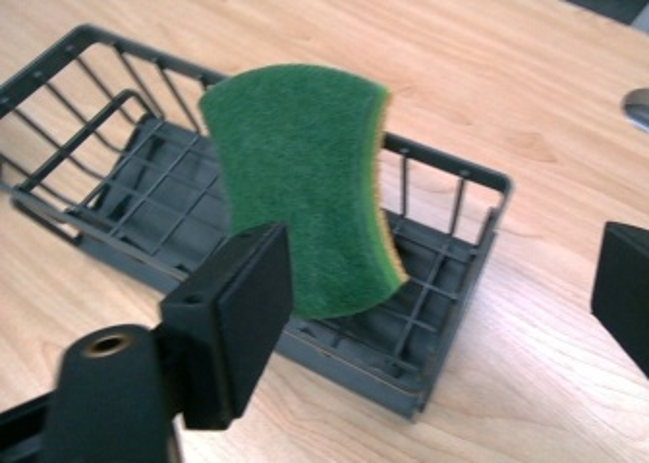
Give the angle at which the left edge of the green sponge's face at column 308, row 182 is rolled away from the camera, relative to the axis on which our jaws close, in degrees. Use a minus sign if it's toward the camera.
15
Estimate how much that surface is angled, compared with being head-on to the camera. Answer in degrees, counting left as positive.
28
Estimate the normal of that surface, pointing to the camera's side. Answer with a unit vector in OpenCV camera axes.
[-0.43, 0.15, -0.89]
